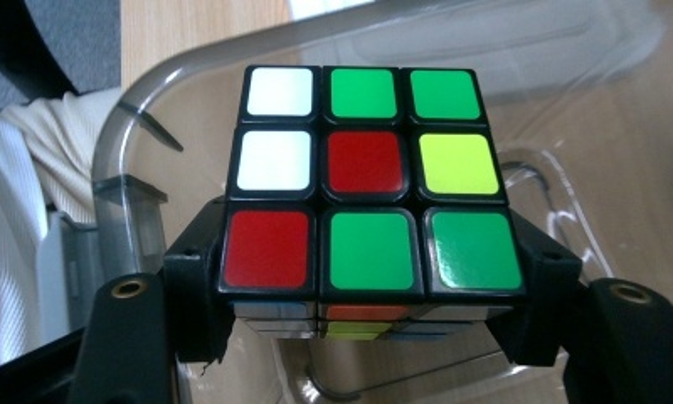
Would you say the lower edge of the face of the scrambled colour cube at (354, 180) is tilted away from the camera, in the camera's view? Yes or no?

No

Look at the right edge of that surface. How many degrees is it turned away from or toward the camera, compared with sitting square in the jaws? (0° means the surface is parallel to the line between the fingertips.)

1° toward

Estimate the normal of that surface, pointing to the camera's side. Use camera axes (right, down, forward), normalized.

(0.05, -0.46, -0.88)

